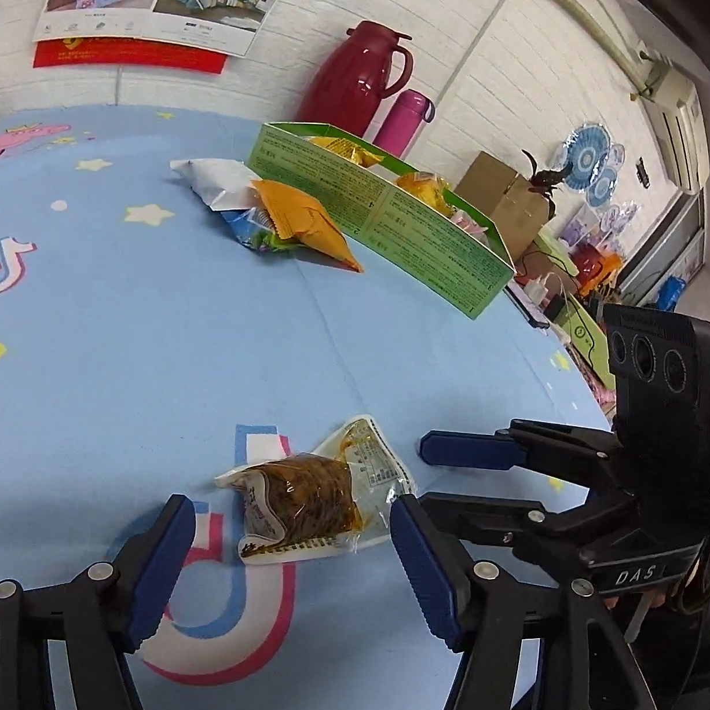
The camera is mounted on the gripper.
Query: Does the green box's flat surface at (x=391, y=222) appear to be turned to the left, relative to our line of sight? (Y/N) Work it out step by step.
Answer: Normal (right, down, forward): [-0.27, 0.57, -0.78]
Result: Y
